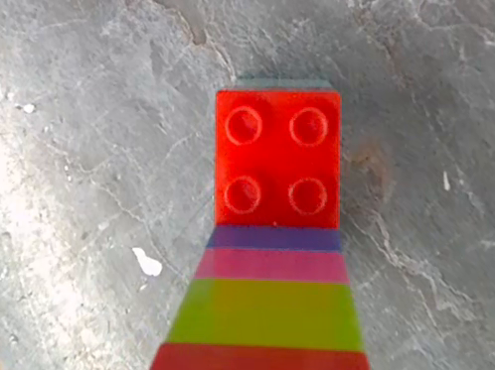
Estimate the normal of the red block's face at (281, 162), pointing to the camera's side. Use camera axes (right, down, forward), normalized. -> x=-0.07, y=0.10, z=-0.99
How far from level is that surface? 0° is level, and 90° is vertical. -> 6°
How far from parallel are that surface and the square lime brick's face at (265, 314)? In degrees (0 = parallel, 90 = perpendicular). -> 85°
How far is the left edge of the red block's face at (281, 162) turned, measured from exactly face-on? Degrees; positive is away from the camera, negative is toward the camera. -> 1
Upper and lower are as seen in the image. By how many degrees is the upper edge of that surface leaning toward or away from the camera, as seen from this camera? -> toward by 4°
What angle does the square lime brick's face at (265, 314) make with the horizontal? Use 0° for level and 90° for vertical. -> 90°
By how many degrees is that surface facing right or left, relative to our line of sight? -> right by 4°
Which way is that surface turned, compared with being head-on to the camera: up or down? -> up
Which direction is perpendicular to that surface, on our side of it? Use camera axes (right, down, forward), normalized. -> x=0.02, y=-0.98, z=-0.20
